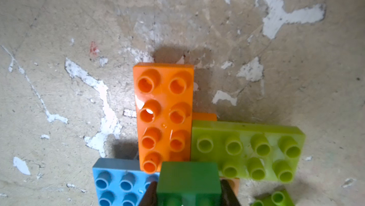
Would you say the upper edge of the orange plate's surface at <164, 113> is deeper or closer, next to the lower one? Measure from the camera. Closer.
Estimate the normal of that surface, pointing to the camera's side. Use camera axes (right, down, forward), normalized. [-0.06, 0.38, -0.92]
